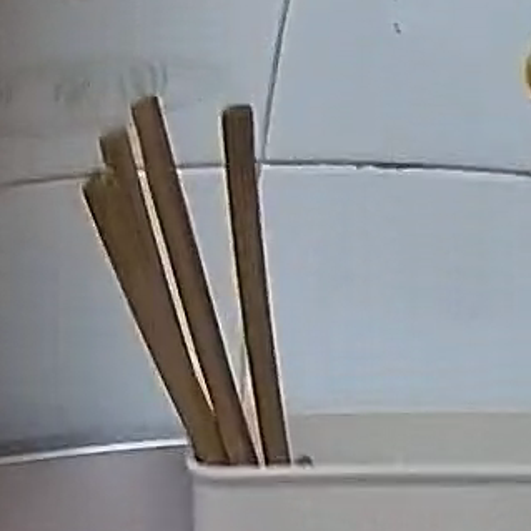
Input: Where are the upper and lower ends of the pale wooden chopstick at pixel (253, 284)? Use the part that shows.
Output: (238, 105) and (278, 466)
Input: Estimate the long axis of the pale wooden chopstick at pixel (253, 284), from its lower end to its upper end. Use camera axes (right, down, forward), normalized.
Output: [-0.13, -0.88, -0.46]
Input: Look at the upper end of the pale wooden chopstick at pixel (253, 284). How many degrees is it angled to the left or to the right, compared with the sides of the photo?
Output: to the left by 6°
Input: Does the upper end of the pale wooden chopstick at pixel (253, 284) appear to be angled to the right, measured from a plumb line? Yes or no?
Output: no
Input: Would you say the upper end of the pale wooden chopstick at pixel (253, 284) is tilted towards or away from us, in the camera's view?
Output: towards us
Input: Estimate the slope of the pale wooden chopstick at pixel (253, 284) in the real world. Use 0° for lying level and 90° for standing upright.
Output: 66°
